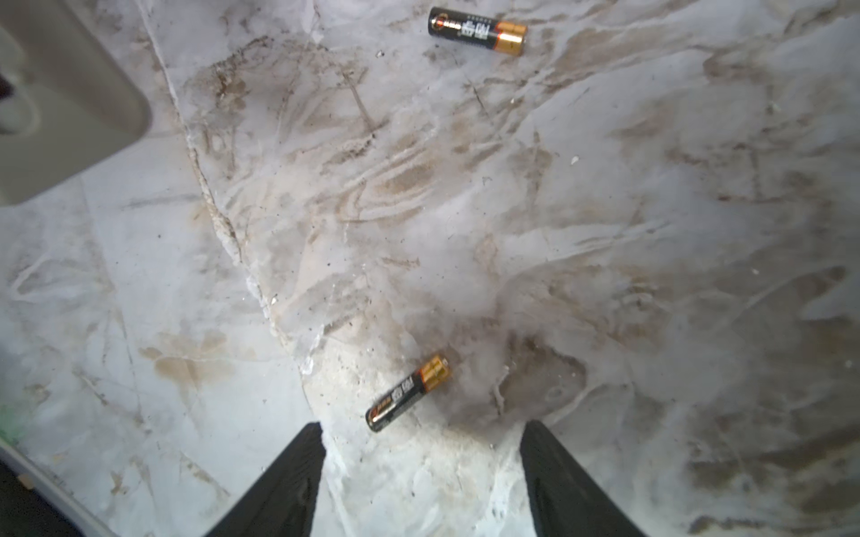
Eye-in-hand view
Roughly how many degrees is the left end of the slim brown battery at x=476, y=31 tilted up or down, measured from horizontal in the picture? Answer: 12° up
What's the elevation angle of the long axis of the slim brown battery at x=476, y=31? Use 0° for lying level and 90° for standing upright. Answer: 1°
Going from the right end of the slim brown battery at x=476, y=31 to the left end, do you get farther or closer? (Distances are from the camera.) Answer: farther
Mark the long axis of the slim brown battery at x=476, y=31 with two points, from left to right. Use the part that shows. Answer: x=428, y=21 and x=524, y=41
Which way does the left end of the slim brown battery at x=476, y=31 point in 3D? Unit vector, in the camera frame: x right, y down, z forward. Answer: (-0.92, -0.35, 0.20)
